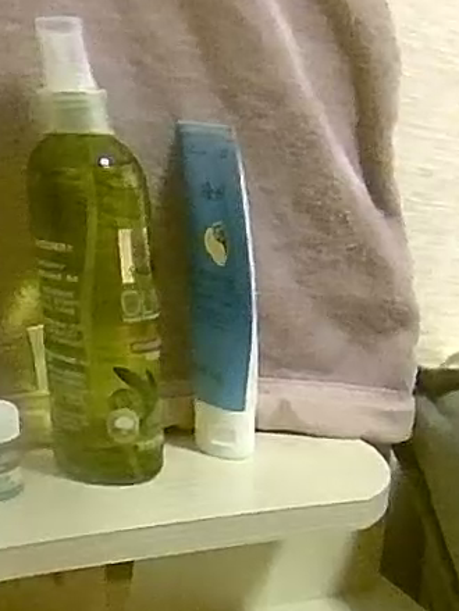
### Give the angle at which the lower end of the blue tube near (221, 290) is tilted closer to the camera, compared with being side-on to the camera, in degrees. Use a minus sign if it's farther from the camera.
-4

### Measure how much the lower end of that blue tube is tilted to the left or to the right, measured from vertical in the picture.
4 degrees to the right

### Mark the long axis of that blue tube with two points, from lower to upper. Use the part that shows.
(225, 459) and (204, 122)

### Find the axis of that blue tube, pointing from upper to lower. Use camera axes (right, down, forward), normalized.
x=-0.03, y=1.00, z=0.09

